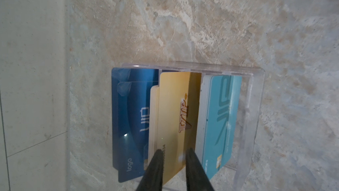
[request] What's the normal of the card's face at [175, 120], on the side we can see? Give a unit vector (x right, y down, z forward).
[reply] x=0.56, y=0.26, z=-0.79
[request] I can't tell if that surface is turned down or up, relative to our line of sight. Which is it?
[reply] down
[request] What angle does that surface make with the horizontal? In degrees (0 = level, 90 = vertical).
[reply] 58 degrees
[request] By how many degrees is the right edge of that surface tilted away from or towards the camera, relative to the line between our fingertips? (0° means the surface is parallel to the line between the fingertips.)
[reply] 35 degrees away from the camera
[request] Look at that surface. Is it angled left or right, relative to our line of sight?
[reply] right
